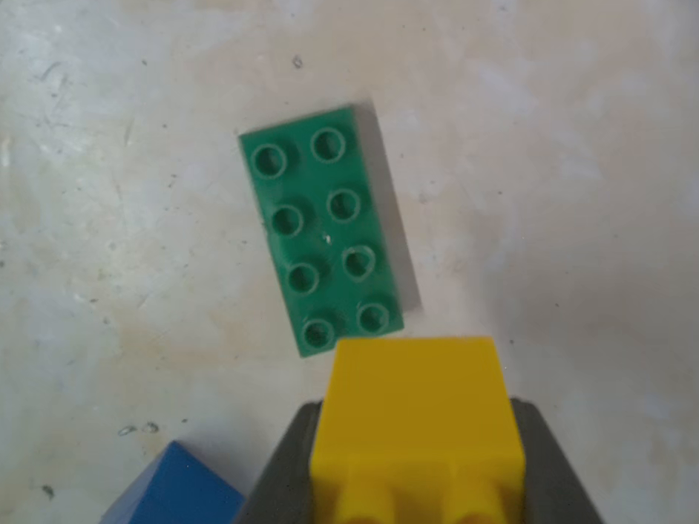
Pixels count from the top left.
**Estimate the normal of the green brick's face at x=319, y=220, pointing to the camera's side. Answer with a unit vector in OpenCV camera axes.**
(-0.02, 0.38, -0.92)

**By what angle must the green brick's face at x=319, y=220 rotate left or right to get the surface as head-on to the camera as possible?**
Turn it 5° right

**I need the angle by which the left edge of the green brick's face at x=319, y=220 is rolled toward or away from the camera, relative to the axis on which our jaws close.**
7° toward

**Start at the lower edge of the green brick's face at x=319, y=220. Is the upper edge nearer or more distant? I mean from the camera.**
Nearer

